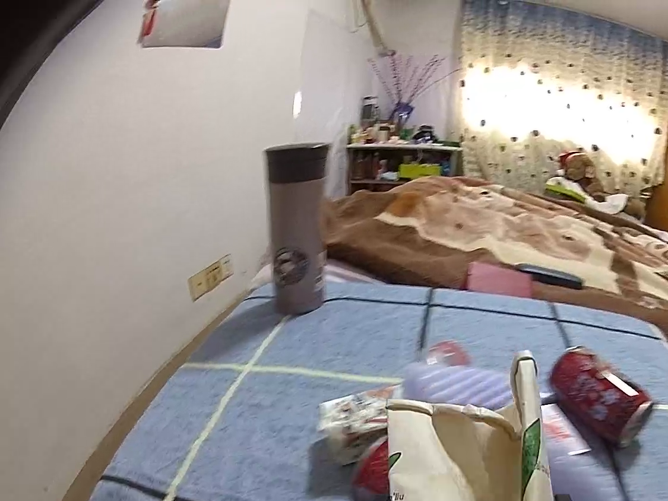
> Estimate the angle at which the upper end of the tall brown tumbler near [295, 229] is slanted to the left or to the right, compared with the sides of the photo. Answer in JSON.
{"direction": "none", "degrees": 0}
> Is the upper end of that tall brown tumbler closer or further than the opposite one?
Closer.
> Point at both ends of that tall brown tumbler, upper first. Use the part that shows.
[298, 143] and [298, 315]
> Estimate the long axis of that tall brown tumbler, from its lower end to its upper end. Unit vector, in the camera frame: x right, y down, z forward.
x=-0.01, y=-0.96, z=-0.29
